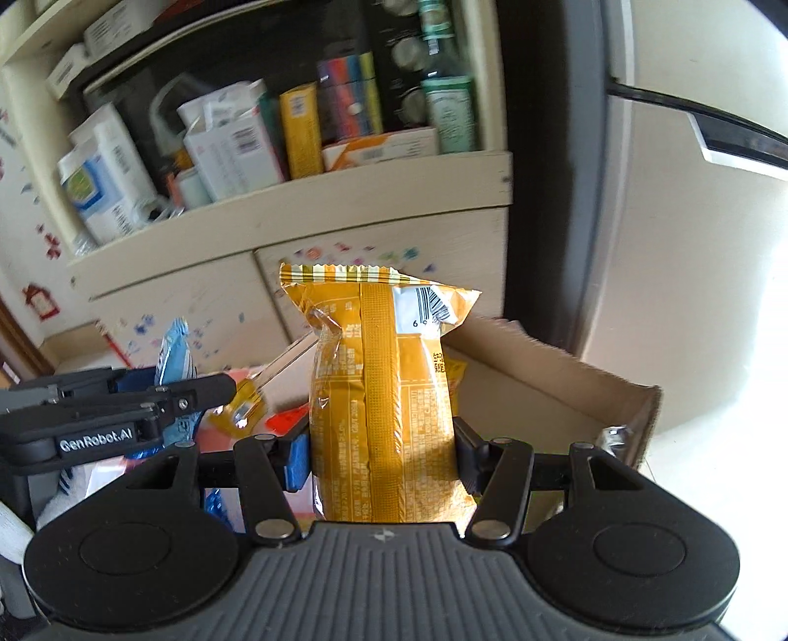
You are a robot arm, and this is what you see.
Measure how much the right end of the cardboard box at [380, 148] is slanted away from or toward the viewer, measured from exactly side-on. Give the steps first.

Ends: right [438, 139]; left [323, 160]
Axis, left to right (right, down, forward): x=0.97, y=-0.22, z=0.05
Result: 7° away

